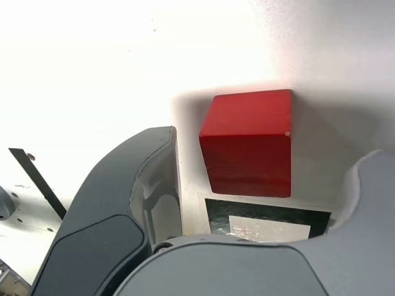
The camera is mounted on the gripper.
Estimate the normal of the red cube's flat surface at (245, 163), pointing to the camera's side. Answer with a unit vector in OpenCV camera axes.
(-0.21, 0.63, -0.75)

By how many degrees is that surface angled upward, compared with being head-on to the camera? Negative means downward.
-42

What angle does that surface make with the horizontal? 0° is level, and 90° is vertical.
2°

